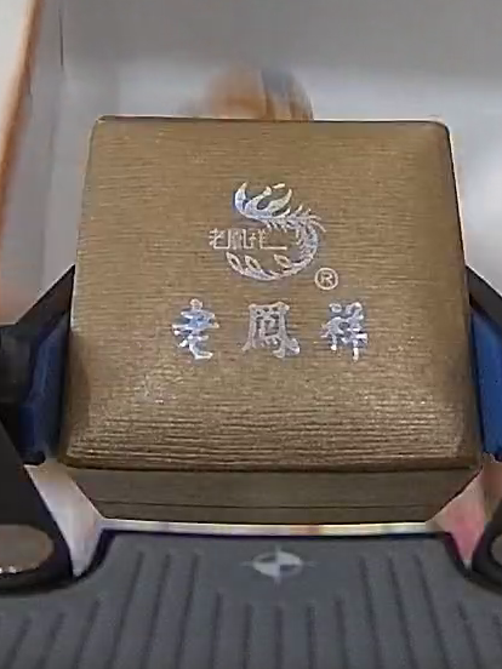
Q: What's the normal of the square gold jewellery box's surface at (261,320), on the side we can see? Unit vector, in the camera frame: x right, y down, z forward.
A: (-0.01, -0.37, -0.93)
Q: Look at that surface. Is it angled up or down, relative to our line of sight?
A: up
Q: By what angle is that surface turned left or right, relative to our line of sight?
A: 0°
